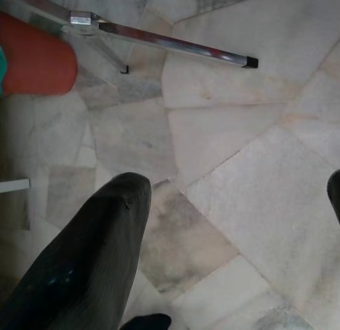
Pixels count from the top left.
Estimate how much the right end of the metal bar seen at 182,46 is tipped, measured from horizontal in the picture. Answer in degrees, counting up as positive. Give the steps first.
Ends: right 258,64; left 97,26
Result: -13

